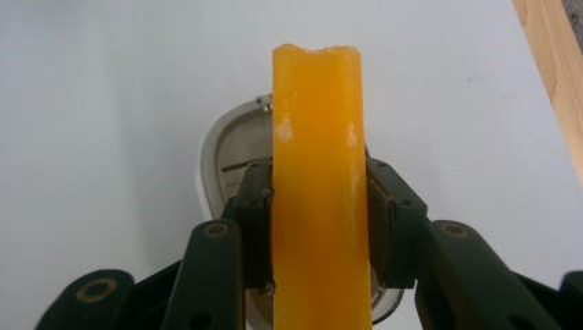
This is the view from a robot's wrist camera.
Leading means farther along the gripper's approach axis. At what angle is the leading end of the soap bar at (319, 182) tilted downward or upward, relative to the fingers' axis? 66° upward
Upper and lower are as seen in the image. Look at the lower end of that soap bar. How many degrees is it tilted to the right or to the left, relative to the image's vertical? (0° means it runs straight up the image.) 4° to the right
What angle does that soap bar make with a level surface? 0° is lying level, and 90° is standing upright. 2°
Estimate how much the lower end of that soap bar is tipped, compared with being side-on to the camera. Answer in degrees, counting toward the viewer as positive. 4
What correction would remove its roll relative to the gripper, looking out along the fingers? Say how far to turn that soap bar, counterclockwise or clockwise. Turn it 4° clockwise
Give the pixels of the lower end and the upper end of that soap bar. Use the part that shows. (328, 329) and (310, 42)
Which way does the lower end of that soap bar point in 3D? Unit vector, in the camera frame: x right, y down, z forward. [0.05, 0.99, -0.12]
